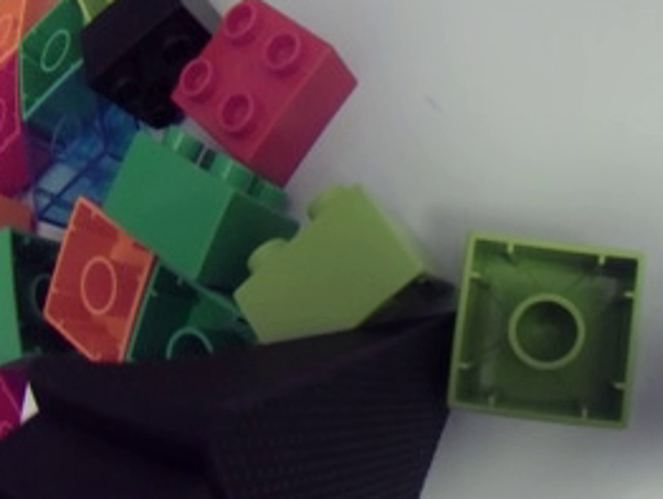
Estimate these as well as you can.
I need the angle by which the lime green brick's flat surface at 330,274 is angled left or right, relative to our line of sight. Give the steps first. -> Normal (right, down, forward): x=-0.36, y=-0.13, z=-0.92
Result: Left by 22 deg.
